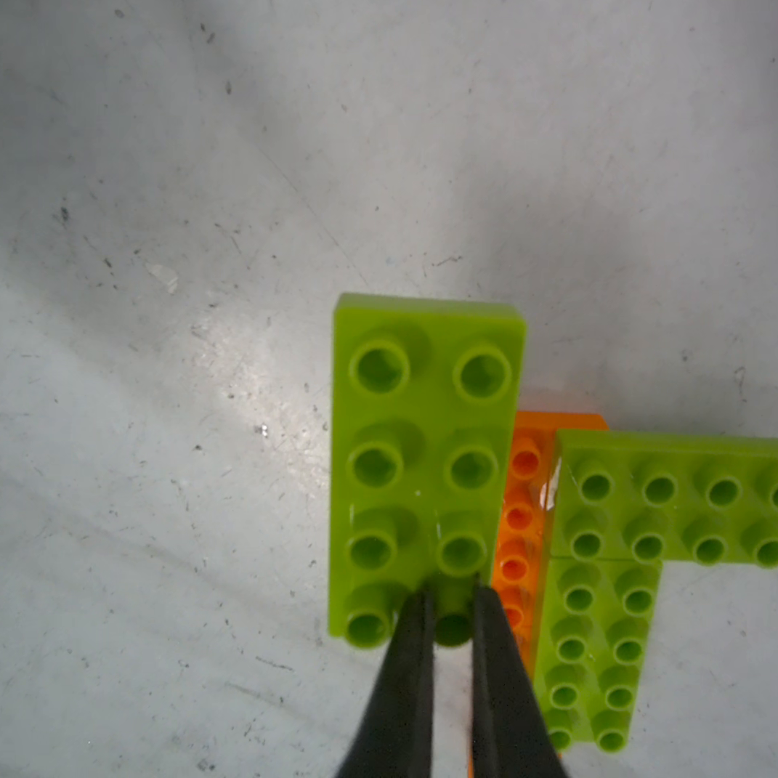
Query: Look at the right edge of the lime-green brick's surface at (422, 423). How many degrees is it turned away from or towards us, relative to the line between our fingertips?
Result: Away by 6 deg
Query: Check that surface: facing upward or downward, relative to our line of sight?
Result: Down
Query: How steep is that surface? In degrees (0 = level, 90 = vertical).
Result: 4 deg
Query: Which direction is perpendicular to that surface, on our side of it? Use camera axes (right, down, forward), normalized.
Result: (-0.03, 0.36, -0.93)
